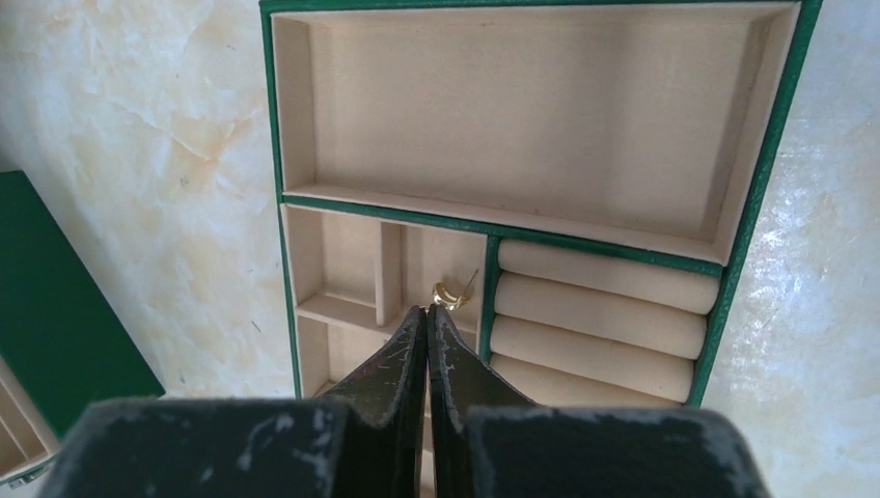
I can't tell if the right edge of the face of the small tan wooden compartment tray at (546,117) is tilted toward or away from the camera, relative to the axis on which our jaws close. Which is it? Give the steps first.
Normal (right, down, forward): (-0.41, 0.30, -0.86)
Line between the fingertips: (1.00, 0.01, 0.01)
Result: Toward the camera.
